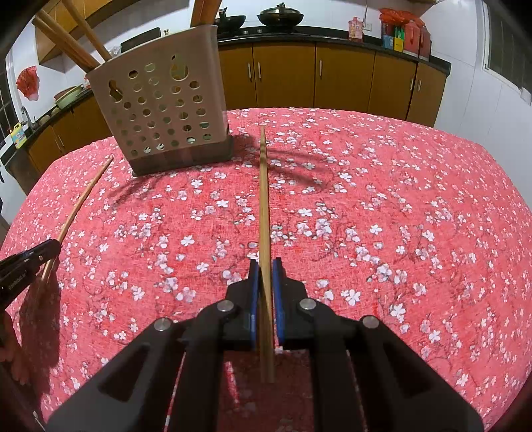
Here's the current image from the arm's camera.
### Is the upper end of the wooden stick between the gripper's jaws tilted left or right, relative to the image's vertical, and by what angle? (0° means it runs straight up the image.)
Left by 1°.

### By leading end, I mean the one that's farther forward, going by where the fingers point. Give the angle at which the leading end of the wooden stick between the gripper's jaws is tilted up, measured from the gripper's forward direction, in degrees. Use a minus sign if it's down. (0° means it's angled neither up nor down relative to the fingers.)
35

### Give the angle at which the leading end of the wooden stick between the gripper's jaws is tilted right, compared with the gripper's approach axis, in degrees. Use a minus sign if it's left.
-1

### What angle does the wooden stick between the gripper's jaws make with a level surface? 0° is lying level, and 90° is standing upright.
1°.

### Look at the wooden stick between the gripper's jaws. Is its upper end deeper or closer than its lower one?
Deeper.

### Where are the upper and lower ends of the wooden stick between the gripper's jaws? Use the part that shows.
(262, 126) and (267, 382)

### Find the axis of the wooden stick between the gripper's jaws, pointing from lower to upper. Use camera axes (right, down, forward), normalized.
(-0.02, -0.76, 0.65)

